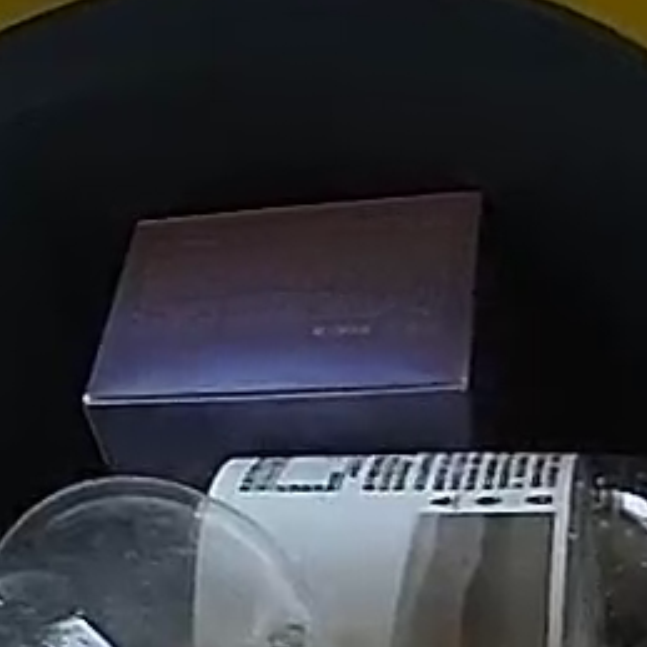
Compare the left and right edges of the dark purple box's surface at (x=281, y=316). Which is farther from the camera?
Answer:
the left edge
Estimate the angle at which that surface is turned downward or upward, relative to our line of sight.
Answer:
43 degrees upward
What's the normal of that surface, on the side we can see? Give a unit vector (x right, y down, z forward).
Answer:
[-0.16, -0.67, -0.73]
